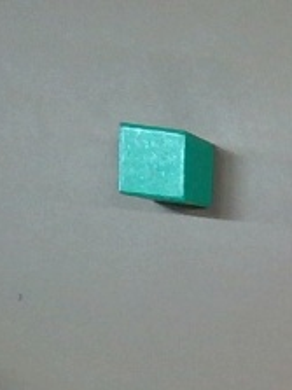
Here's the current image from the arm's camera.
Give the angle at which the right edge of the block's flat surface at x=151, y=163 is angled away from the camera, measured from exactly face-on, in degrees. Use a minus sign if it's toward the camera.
-21
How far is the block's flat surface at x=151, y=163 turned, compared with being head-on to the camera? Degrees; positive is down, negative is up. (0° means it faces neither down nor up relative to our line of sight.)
-6
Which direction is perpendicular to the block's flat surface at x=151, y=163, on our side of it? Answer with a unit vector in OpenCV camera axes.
(-0.37, -0.06, -0.93)
